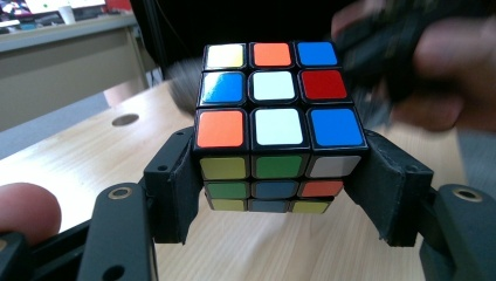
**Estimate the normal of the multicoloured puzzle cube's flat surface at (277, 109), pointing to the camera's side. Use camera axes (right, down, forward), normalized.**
x=-0.03, y=-0.51, z=-0.86

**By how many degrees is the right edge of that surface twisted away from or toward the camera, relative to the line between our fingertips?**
Toward by 2°.

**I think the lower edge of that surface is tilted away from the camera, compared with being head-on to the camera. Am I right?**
Nope.

